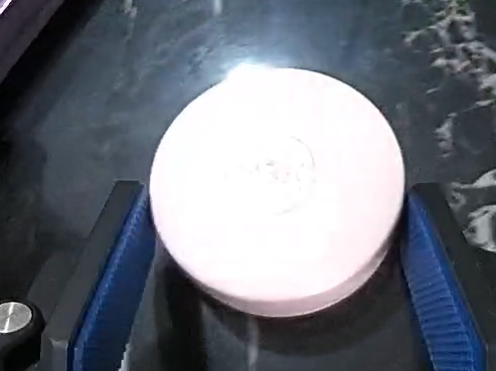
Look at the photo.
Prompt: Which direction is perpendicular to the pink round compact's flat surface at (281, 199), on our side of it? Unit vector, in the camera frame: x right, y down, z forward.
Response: (-0.14, -0.36, -0.92)

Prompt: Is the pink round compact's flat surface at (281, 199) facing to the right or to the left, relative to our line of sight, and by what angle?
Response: 6 degrees left.

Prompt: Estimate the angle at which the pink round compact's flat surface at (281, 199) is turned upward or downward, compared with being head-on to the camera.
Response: 20 degrees up.

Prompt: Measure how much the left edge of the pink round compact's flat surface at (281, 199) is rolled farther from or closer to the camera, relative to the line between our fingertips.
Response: 6 degrees farther.

